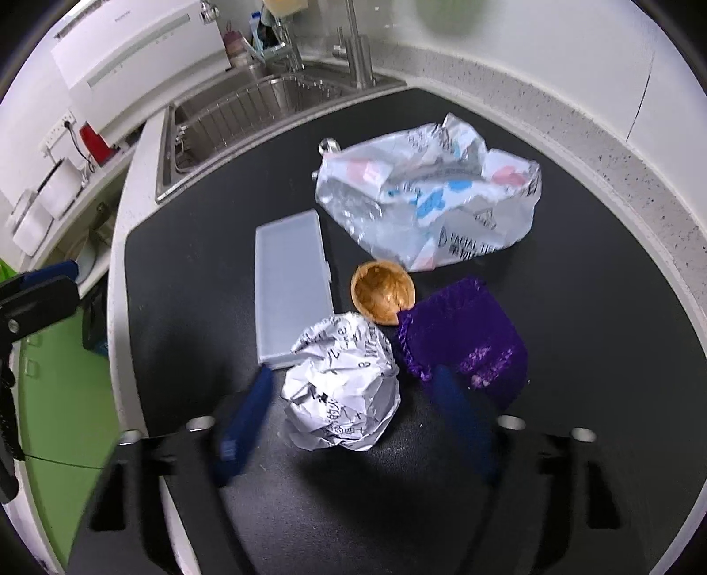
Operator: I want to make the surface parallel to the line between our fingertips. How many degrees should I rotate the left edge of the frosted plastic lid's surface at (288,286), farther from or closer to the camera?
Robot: turn it closer to the camera by 9 degrees
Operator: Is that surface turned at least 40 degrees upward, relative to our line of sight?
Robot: no
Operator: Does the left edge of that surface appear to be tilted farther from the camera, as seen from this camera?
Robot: yes
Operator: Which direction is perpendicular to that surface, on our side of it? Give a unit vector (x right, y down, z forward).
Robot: (-0.16, -0.43, -0.89)
